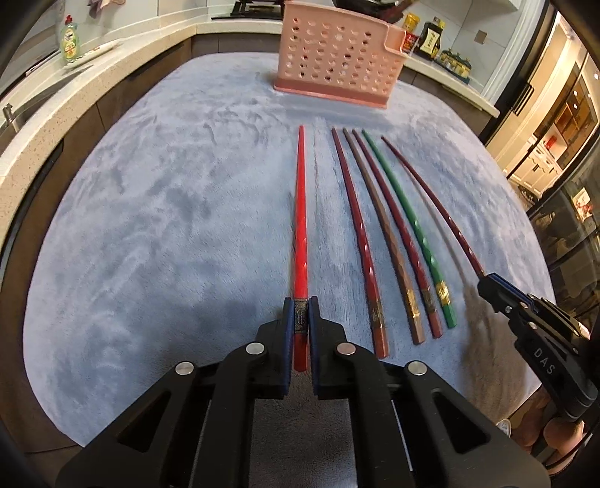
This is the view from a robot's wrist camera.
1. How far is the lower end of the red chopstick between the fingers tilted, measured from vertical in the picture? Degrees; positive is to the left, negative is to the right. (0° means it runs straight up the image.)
0
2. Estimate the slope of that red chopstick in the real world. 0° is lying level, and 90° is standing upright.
5°
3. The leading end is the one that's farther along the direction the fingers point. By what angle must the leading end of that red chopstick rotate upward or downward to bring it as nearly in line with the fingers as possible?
turn it 40° down
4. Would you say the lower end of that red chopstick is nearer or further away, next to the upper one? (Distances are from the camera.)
nearer
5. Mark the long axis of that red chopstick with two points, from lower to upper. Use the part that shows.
column 301, row 371 and column 300, row 125
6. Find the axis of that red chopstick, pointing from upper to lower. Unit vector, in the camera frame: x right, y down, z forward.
x=0.00, y=0.83, z=-0.56
